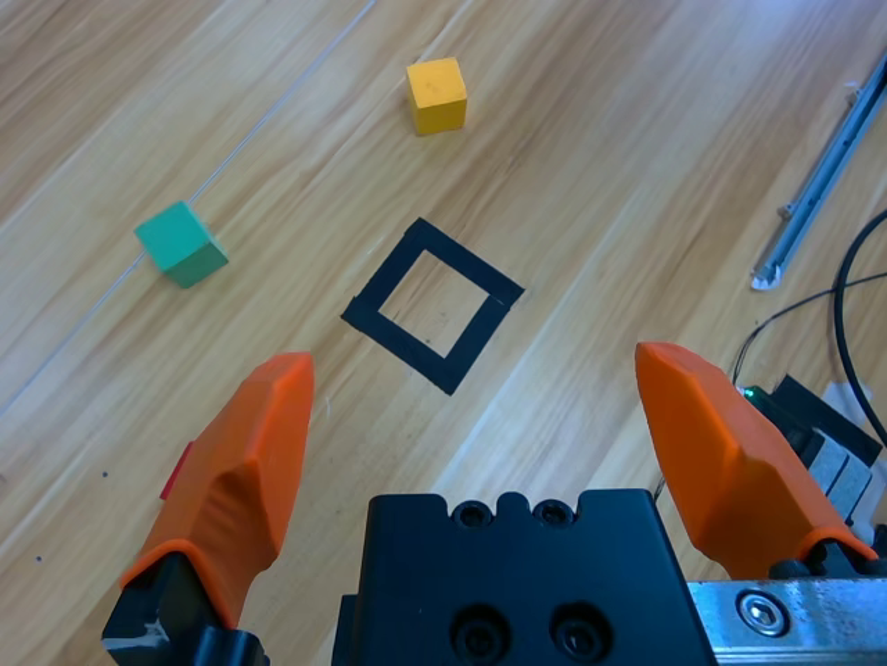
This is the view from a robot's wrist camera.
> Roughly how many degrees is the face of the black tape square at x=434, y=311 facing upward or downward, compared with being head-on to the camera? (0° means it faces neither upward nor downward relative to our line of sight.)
Up by 15 degrees.
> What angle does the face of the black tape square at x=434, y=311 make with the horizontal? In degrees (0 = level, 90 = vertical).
0 degrees.
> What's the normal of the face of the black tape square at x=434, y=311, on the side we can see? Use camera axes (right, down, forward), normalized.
x=0.05, y=-0.22, z=-0.97
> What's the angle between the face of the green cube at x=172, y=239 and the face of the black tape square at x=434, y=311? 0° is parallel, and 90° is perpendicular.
0 degrees.
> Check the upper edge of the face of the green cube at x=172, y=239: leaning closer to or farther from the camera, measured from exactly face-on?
Farther.
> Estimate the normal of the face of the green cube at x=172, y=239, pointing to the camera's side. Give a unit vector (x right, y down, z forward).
x=0.05, y=-0.22, z=-0.97
